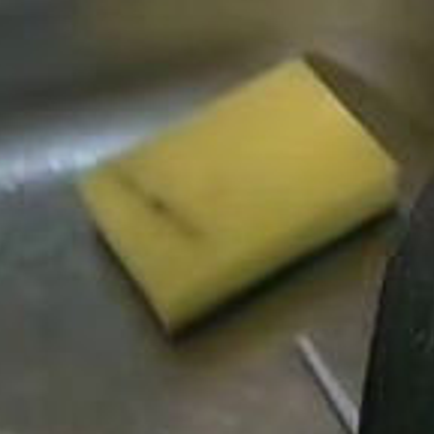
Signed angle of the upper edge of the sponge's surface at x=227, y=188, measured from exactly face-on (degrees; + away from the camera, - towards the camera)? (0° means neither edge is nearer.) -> 31
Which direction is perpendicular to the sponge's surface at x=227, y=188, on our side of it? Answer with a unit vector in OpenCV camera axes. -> (-0.14, -0.48, -0.86)
